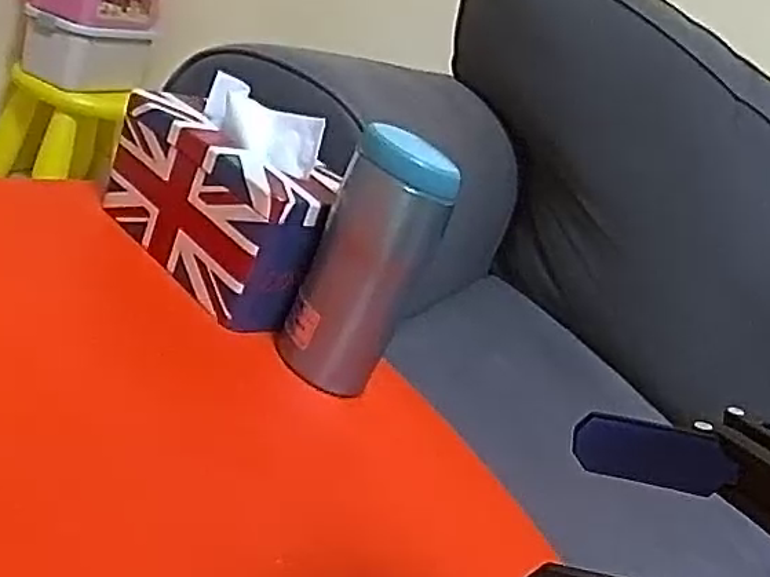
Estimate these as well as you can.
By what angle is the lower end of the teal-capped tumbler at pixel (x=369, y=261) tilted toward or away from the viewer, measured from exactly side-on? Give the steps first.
Ends: lower (x=314, y=385); upper (x=417, y=135)
Axis, upper to lower (right, down, forward): x=-0.43, y=0.85, z=0.31
Result: Away by 17°

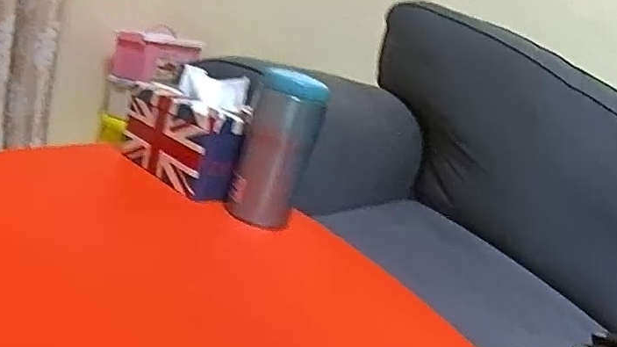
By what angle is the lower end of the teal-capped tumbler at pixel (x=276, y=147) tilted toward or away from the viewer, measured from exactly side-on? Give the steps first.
Ends: lower (x=255, y=225); upper (x=298, y=71)
Axis, upper to lower (right, down, forward): x=-0.30, y=0.92, z=0.24
Result: Away by 12°

